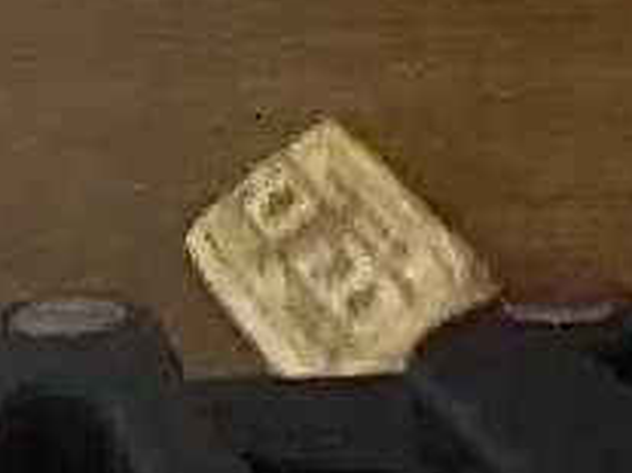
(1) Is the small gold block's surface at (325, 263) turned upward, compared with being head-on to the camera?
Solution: yes
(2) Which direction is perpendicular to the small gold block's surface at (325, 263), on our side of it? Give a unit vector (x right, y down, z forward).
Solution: (-0.44, -0.60, -0.66)
